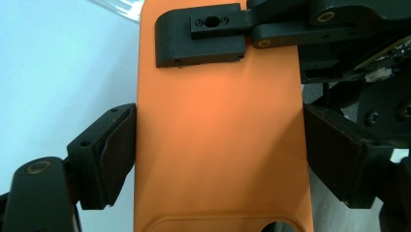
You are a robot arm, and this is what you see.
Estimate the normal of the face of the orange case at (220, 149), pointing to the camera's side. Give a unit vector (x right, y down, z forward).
[0.00, -0.18, -0.98]
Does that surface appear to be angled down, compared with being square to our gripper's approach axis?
nope
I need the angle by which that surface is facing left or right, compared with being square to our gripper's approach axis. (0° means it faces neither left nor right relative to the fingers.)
0 degrees
